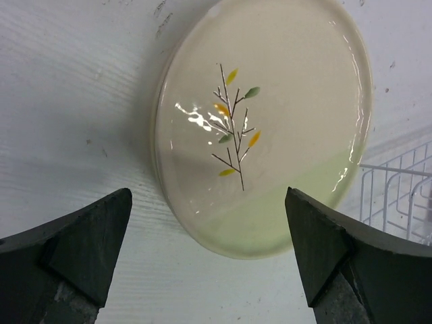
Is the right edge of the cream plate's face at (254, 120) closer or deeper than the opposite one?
deeper
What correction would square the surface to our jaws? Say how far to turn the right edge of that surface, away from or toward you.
turn it toward me by 28 degrees
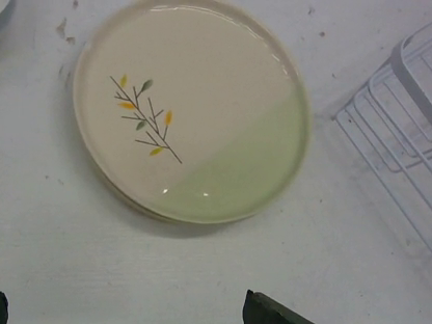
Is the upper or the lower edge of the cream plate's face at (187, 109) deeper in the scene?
upper
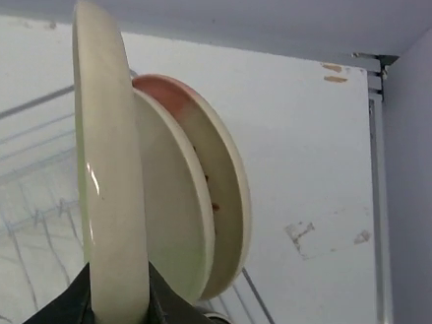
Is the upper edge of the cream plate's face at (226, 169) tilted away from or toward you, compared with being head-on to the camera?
toward
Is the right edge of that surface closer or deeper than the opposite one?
closer
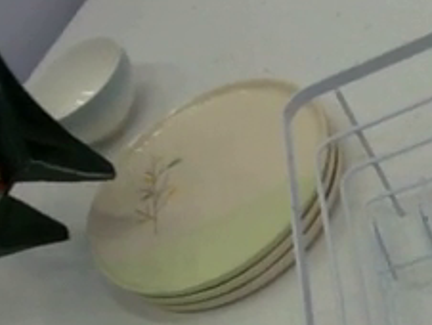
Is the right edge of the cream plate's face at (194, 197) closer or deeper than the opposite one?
closer
